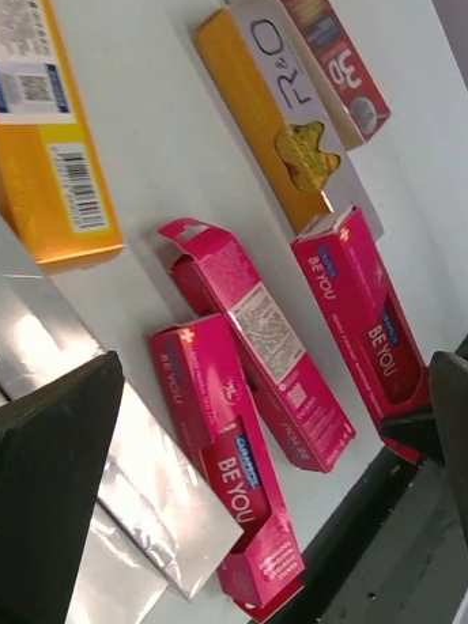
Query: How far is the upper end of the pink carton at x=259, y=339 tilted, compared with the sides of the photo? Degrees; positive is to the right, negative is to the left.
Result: -31
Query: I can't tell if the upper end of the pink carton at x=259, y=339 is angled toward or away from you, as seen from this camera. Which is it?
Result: toward
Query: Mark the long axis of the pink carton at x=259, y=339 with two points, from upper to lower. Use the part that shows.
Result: x=184, y=214 and x=336, y=467
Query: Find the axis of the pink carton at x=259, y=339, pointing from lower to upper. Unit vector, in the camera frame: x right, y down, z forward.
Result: (-0.50, -0.83, -0.22)
